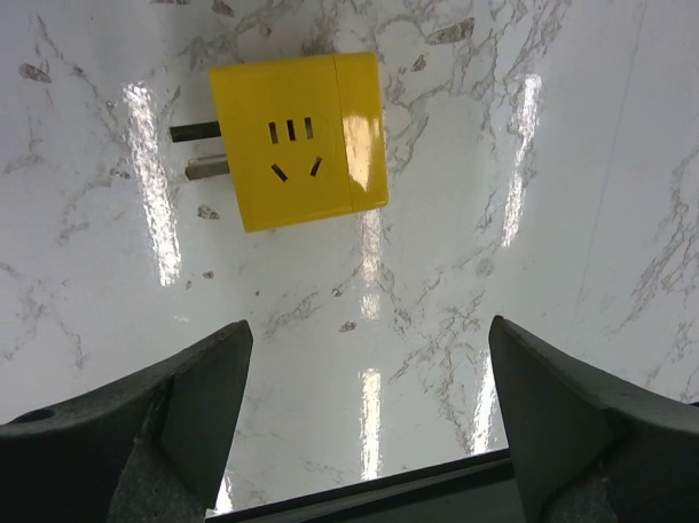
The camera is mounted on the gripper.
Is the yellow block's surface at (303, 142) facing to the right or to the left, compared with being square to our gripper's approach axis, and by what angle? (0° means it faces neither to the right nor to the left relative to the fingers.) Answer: 18 degrees right
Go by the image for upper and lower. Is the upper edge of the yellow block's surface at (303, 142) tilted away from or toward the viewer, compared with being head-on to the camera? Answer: Toward
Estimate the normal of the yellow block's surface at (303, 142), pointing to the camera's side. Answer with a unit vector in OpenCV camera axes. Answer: [0.23, 0.39, -0.89]
